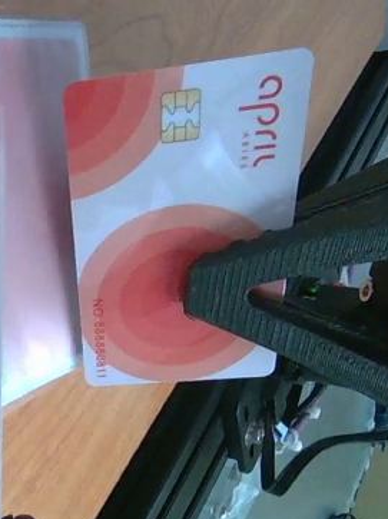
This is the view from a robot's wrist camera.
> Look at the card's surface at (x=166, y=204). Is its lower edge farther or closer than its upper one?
Farther
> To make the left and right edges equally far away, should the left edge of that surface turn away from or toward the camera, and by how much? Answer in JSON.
{"turn": "away", "degrees": 4}
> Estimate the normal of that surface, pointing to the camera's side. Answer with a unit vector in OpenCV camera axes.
(0.10, 0.38, -0.92)
